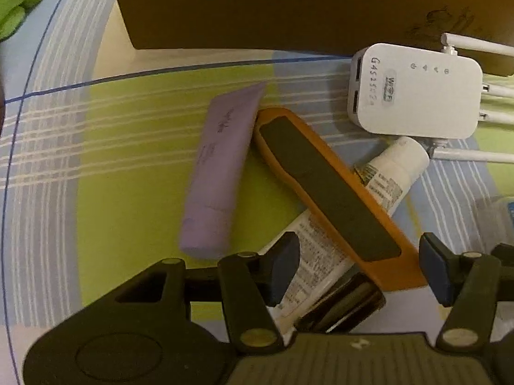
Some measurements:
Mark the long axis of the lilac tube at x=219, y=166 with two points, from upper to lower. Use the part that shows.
x=243, y=76 and x=201, y=258
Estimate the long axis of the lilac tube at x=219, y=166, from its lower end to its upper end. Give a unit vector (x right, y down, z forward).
[0.14, -0.89, 0.43]
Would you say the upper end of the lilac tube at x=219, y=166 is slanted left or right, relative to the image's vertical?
right
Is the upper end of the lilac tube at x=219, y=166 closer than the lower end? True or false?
false
